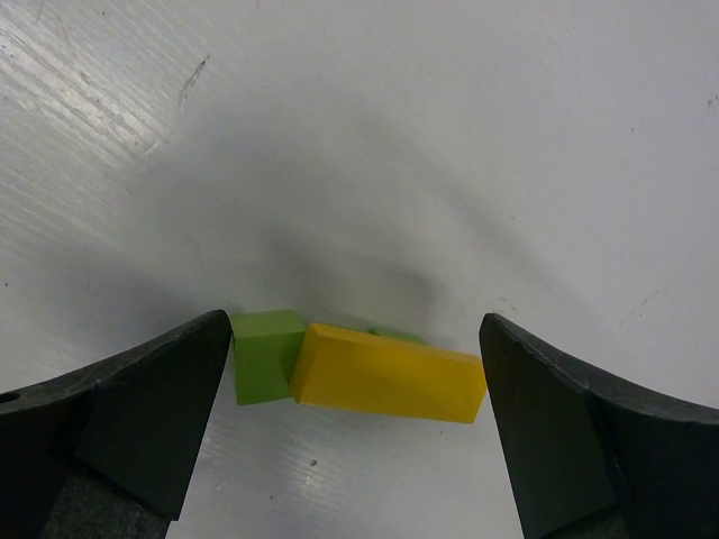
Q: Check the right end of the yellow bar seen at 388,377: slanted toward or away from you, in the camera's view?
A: away
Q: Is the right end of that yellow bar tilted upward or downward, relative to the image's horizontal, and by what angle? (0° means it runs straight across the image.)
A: 10 deg down
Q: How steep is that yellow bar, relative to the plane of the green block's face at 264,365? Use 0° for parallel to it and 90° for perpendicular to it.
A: 1 deg
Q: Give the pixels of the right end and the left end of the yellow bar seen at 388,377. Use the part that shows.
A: 485,393 and 295,360
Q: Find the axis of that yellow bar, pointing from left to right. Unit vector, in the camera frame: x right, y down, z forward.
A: [0.89, 0.25, 0.38]
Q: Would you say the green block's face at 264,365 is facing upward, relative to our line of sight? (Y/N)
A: N
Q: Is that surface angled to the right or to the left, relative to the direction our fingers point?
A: right
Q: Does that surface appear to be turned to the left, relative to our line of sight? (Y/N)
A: N
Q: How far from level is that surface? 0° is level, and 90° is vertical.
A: 1 deg
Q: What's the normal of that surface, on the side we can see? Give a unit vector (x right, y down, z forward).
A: [0.33, 0.21, -0.92]
